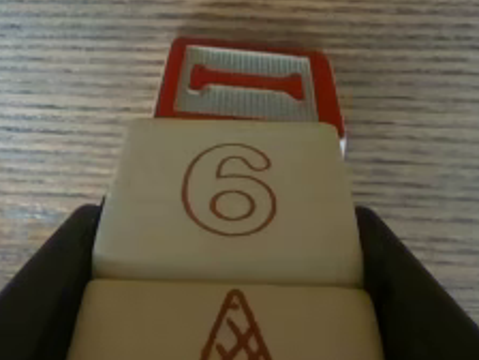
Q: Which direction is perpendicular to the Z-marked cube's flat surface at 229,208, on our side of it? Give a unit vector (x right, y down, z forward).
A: [0.06, -0.71, -0.70]
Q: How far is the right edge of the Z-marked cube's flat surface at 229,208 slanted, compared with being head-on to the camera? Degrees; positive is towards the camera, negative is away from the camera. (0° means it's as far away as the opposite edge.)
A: -4
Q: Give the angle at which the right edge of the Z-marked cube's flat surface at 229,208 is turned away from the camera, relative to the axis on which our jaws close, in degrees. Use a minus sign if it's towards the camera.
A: 3
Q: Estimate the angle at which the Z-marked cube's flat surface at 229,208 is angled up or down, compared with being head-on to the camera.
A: Up by 43°.
